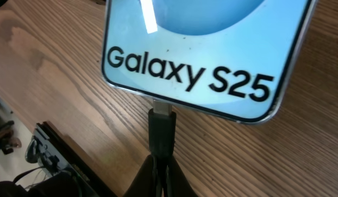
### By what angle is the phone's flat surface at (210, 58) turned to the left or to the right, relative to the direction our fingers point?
22° left

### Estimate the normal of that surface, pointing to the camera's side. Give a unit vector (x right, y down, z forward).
(-0.33, 0.13, -0.94)

